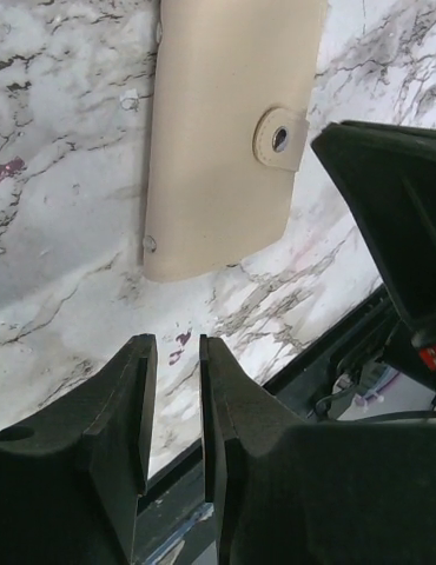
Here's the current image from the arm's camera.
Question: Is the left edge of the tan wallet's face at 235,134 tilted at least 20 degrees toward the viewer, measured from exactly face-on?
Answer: Yes.

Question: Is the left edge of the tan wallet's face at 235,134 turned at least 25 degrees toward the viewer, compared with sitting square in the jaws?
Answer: Yes.

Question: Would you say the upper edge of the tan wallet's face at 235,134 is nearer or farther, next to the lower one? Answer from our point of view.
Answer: Nearer.

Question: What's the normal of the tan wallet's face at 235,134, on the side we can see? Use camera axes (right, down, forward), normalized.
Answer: (0.66, 0.44, -0.61)

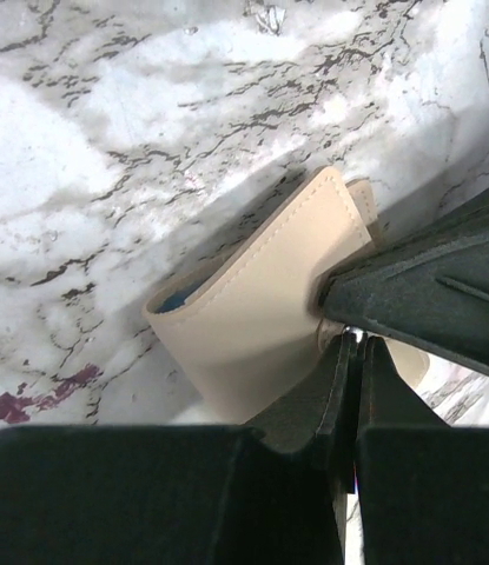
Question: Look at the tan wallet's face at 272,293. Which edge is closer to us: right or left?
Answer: Left.

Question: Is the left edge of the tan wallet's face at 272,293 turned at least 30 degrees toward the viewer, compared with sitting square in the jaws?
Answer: Yes.

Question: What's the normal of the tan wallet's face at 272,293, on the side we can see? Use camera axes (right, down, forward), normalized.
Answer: (0.49, 0.31, -0.82)

